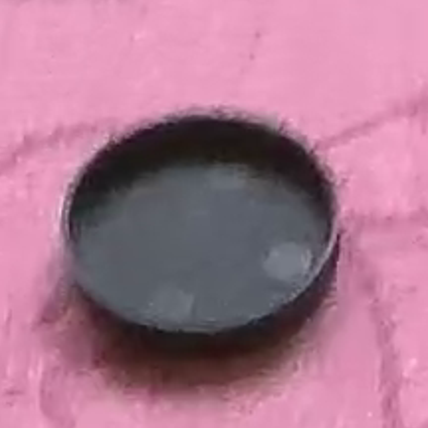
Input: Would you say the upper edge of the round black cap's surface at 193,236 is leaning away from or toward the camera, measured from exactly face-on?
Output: away from the camera
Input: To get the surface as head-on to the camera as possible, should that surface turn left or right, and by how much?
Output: turn it 7 degrees right
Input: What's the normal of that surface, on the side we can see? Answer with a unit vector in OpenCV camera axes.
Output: (-0.08, -0.66, -0.75)
